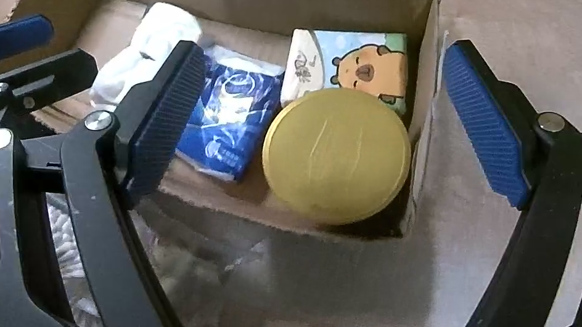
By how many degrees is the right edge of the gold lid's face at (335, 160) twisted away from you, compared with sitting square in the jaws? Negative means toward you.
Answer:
-5
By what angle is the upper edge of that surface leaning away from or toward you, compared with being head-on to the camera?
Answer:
away by 9 degrees
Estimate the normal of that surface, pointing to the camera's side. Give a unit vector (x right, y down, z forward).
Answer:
[-0.18, -0.14, -0.97]
